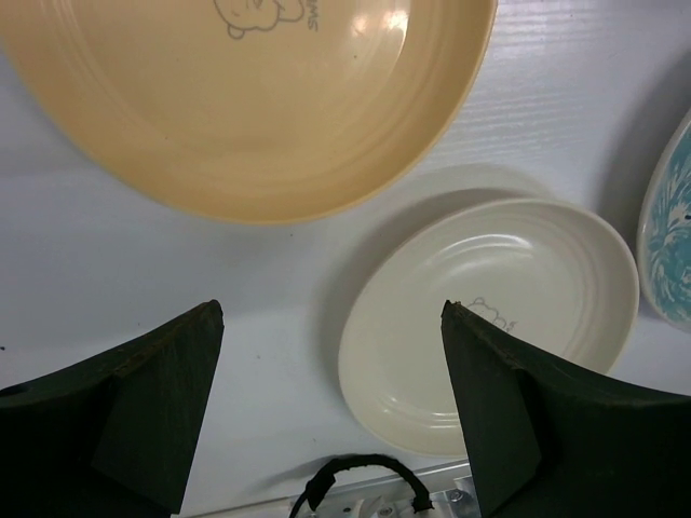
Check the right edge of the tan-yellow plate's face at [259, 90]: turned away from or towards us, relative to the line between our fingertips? Away from us
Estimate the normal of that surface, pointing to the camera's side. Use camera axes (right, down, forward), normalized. x=0.16, y=0.44, z=-0.88
